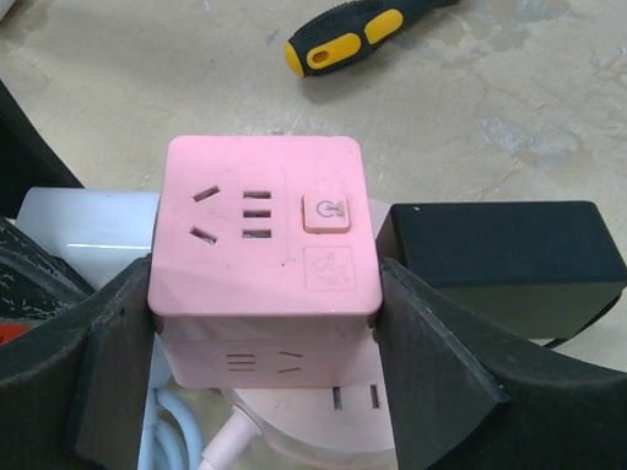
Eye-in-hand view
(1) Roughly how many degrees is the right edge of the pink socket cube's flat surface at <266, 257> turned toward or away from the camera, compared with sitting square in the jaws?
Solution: 0 degrees
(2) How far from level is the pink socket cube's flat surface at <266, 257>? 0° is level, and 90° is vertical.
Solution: 20 degrees
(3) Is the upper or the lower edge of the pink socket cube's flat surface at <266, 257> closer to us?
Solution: The lower edge
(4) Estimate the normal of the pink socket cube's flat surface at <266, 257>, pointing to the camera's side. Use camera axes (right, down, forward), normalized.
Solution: [0.07, -0.47, -0.88]
